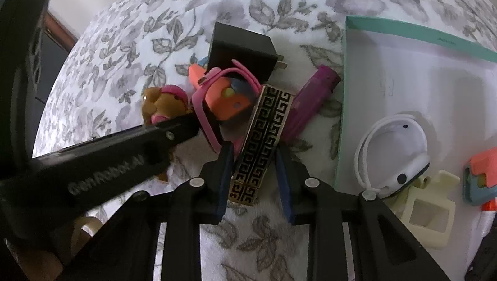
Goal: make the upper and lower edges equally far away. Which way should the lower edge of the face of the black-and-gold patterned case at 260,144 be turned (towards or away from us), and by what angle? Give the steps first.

Normal (right, down, forward): (0.02, 0.28, -0.96)
Result: Turn it 17° towards us

